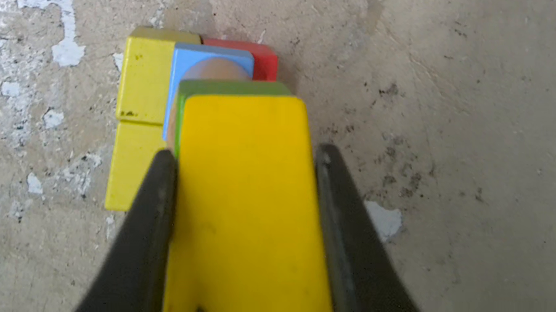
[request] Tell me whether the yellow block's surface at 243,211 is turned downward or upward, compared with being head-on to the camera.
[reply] up
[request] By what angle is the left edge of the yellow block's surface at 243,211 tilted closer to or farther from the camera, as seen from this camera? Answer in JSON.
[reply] {"direction": "closer", "degrees": 1}
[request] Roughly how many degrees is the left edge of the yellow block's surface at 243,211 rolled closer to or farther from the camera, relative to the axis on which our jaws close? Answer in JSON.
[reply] {"direction": "none", "degrees": 0}
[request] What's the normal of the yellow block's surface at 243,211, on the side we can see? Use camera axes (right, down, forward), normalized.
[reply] (0.08, -0.29, -0.95)
